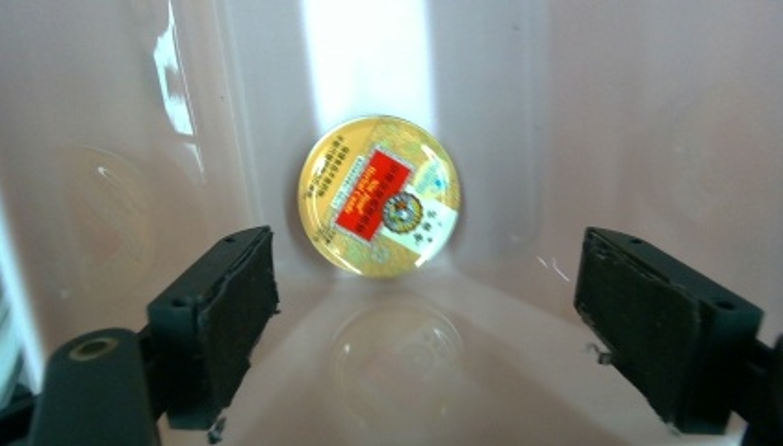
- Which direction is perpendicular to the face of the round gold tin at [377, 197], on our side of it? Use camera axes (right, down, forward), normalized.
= (0.08, 0.18, -0.98)
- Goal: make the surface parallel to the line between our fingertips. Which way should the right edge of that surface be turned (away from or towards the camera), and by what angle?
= Turn it towards the camera by 4 degrees.
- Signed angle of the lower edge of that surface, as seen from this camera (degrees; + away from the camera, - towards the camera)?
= 7
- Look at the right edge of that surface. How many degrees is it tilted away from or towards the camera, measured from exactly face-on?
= Away by 3 degrees.
